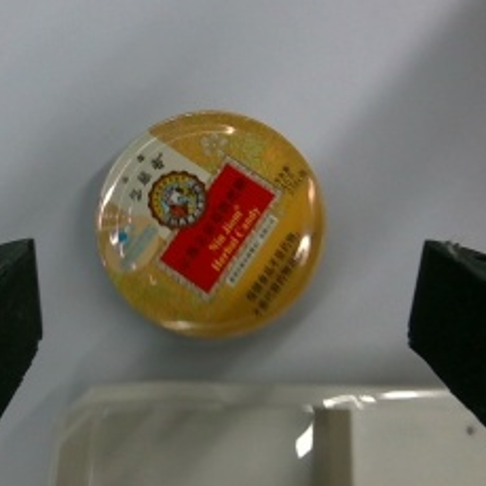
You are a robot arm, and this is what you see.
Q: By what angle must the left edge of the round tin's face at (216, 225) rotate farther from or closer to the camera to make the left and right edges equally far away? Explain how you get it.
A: Normal (right, down, forward): (0.09, -0.12, -0.99)
Result: turn it 2° farther from the camera
